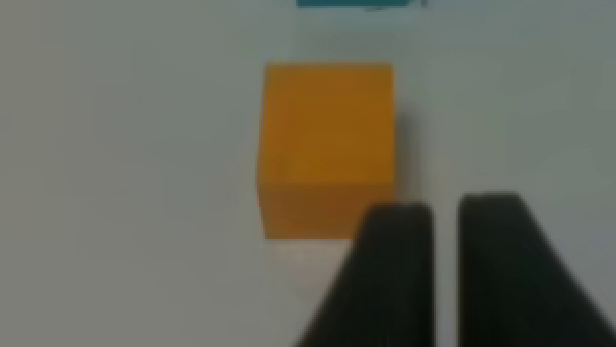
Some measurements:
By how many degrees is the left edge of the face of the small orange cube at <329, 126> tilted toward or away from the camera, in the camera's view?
away from the camera by 6°
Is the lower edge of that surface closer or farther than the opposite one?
closer
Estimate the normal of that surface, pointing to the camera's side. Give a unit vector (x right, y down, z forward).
(-0.10, -0.44, -0.89)
